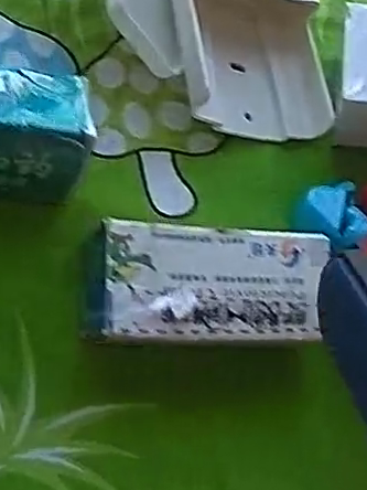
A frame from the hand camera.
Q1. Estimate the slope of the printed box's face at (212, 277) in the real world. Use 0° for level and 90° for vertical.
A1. 2°

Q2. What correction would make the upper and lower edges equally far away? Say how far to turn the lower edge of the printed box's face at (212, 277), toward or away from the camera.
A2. turn it away from the camera by 13°

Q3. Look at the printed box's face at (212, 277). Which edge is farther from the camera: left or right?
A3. right

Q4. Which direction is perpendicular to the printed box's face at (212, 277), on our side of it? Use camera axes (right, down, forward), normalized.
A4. x=0.38, y=-0.24, z=-0.89

